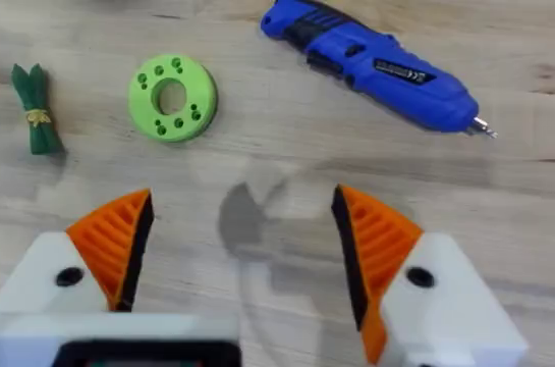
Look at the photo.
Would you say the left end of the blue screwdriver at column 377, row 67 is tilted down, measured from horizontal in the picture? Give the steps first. Ends: left column 270, row 4; right column 496, row 137
Result: no
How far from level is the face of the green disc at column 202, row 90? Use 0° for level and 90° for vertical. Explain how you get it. Normal (right, down, forward): [-0.06, 0.00, -1.00]
Up: [-0.05, 0.00, -1.00]
Result: 0 degrees
